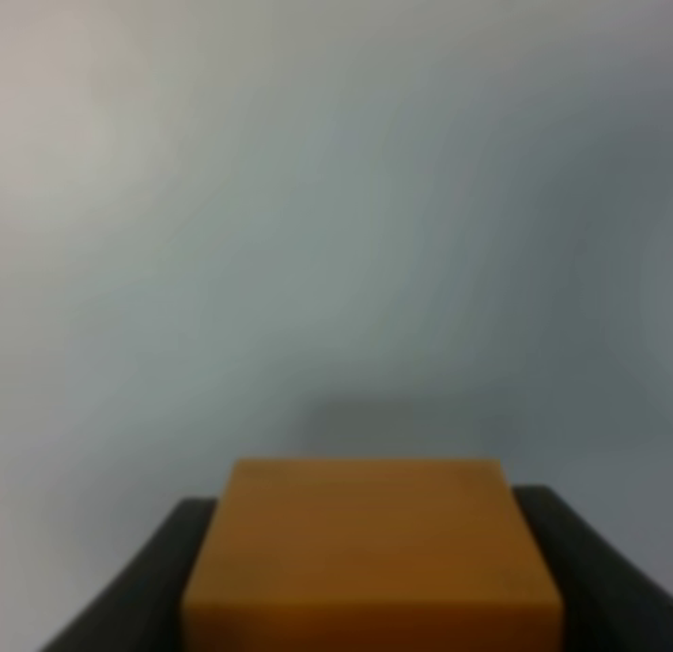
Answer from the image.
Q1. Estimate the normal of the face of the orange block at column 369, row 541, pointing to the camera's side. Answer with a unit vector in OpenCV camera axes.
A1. x=0.04, y=-0.95, z=-0.32

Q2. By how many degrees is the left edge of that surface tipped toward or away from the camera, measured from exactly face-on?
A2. 6 deg toward the camera

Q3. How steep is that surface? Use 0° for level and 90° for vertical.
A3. 85 deg

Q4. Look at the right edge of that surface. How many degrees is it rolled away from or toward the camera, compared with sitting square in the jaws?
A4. 1 deg away from the camera

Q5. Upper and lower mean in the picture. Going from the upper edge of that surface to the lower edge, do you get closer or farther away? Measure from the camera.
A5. closer

